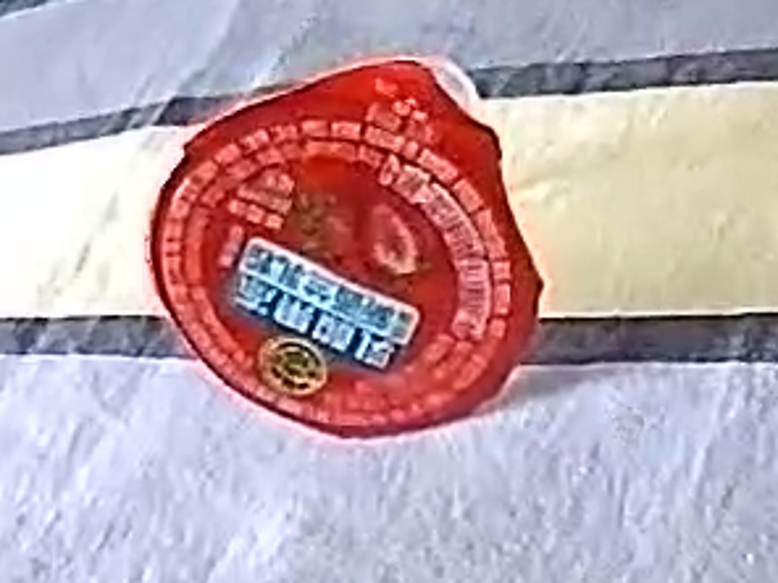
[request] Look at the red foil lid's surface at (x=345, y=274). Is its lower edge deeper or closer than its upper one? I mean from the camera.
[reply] deeper
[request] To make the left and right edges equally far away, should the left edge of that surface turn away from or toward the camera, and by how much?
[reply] turn it 15 degrees toward the camera
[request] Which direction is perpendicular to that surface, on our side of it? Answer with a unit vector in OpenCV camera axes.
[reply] [-0.20, 0.52, -0.83]
